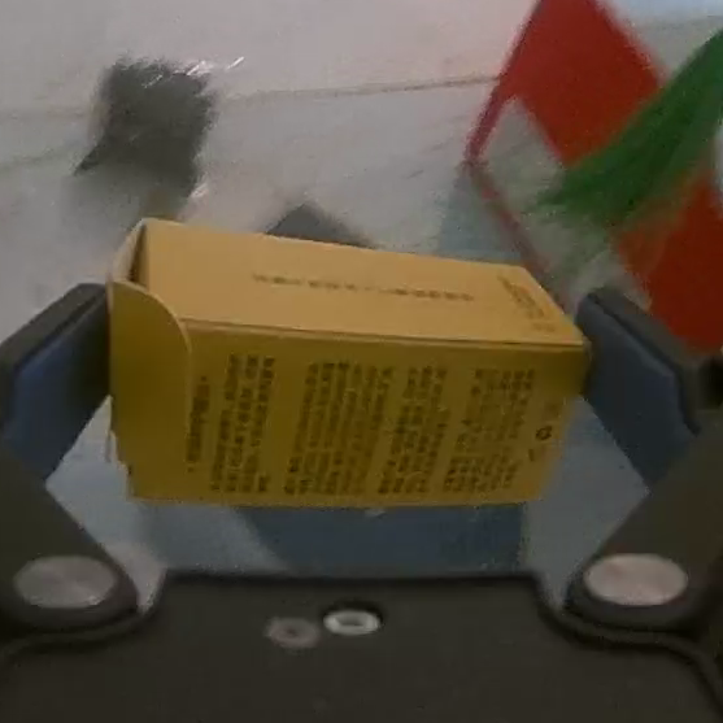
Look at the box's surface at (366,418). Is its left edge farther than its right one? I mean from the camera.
nope
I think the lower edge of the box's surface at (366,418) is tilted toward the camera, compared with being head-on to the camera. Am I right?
nope
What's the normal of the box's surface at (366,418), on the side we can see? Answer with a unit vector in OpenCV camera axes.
x=0.21, y=0.49, z=-0.84
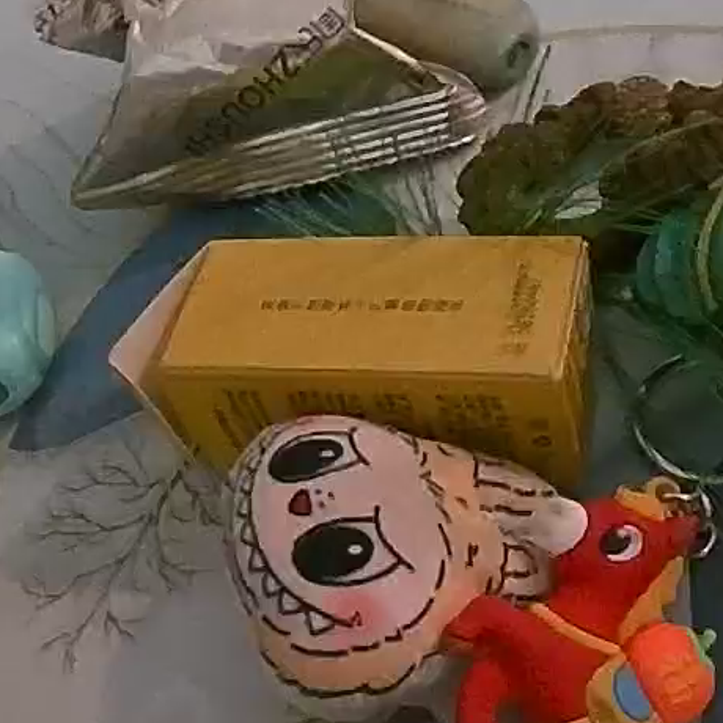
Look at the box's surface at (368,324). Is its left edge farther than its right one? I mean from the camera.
yep
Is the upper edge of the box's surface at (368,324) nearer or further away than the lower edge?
further away
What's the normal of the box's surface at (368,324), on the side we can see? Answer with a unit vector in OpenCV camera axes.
x=-0.29, y=-0.59, z=-0.75
